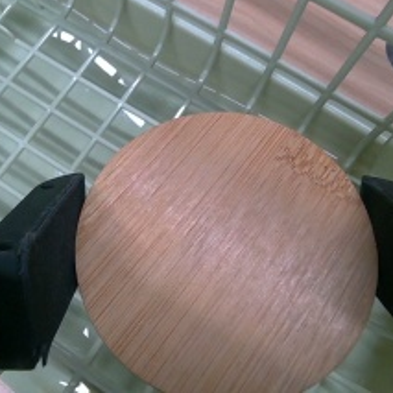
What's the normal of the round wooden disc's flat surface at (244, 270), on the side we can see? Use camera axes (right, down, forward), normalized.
[0.10, -0.32, -0.94]
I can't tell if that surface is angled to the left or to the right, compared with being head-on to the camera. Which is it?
to the right
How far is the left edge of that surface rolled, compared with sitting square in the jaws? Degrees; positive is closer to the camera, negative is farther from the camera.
4
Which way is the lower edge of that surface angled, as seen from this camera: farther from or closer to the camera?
closer to the camera
